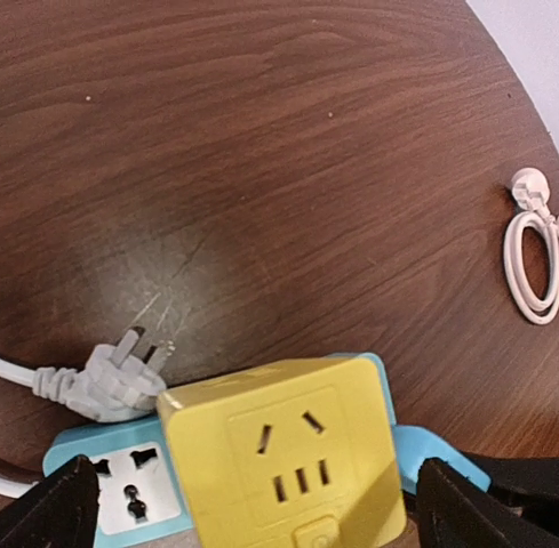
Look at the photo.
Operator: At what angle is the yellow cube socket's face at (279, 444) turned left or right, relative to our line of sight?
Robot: 20° right.
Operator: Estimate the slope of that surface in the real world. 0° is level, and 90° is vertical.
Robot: 4°.
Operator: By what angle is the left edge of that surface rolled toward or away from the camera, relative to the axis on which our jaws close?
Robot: 17° toward the camera.
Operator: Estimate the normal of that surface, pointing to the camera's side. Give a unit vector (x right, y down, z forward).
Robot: (0.34, -0.19, -0.92)
